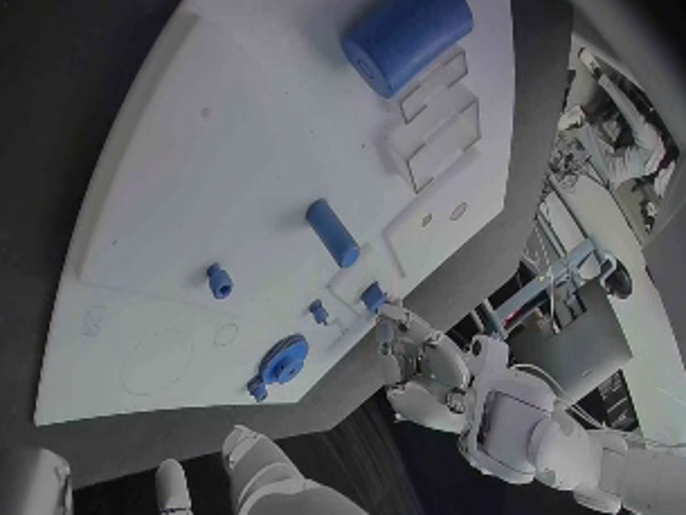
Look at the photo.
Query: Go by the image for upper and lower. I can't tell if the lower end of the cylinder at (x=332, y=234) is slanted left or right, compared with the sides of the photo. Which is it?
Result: Right.
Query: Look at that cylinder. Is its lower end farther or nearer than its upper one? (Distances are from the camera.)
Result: Nearer.
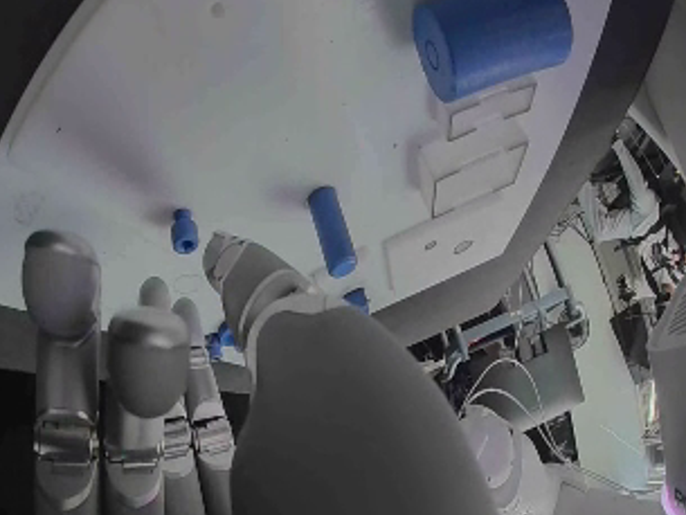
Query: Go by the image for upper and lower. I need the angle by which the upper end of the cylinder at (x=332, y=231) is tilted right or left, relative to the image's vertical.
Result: 18 degrees left.
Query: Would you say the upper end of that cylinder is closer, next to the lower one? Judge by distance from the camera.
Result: Nope.
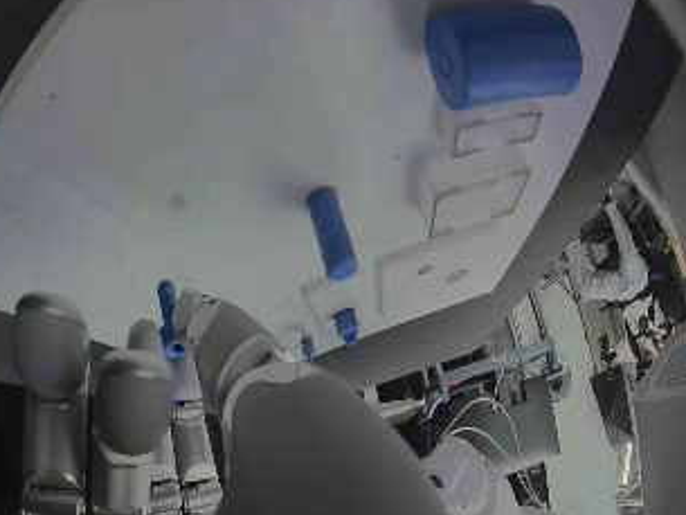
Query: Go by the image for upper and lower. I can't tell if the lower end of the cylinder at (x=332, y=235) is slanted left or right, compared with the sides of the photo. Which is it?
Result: Right.
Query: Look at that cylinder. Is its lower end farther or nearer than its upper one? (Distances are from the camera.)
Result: Nearer.
